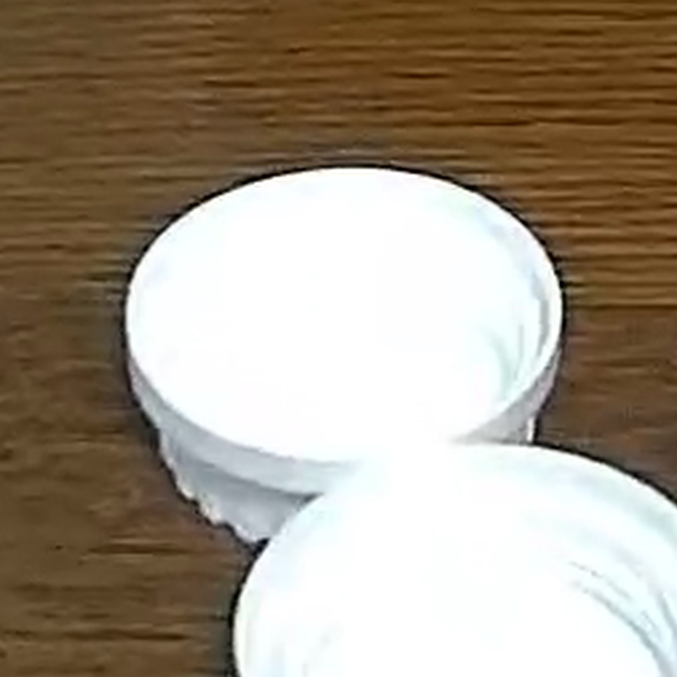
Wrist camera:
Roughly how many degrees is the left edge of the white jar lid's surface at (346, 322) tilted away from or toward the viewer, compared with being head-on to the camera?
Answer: Away by 1 degree
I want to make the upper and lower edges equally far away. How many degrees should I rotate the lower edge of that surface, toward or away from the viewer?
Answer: Turn it away from the viewer by 47 degrees
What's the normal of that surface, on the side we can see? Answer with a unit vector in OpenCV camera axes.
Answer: x=-0.01, y=-0.72, z=-0.69
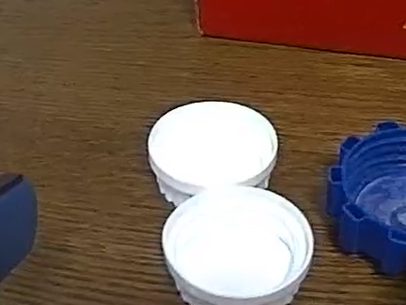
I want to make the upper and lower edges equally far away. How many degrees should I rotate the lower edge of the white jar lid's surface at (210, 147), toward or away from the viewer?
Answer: Turn it away from the viewer by 48 degrees
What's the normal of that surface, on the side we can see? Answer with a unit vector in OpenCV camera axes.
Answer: x=0.00, y=-0.74, z=-0.68
